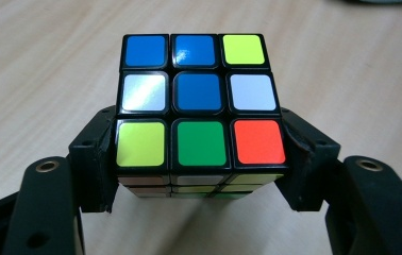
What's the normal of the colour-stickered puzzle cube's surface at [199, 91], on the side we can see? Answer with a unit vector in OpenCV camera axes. x=0.09, y=-0.40, z=-0.91
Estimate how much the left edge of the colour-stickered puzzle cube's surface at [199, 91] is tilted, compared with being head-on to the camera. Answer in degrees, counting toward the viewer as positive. 6
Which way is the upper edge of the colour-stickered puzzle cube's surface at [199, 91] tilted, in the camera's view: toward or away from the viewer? Away
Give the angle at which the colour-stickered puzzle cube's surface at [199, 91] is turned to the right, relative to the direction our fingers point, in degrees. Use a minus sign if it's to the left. 0
